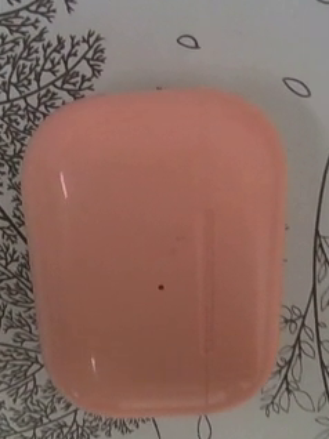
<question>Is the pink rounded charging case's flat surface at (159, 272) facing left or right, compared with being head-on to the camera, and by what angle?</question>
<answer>Right by 2°</answer>
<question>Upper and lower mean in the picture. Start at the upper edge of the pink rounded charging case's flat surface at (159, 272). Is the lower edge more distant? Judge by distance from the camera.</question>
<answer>Yes</answer>
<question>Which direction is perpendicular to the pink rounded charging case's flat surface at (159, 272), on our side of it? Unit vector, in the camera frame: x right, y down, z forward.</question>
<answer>[0.05, 0.17, -0.98]</answer>
